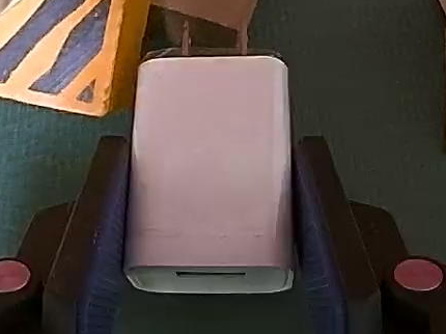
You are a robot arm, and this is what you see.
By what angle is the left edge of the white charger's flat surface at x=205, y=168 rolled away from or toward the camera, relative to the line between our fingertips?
Away by 3 degrees
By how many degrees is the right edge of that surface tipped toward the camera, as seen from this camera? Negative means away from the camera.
3
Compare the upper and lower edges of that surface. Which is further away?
Upper
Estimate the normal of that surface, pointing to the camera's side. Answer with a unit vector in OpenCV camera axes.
[-0.03, -0.30, -0.95]
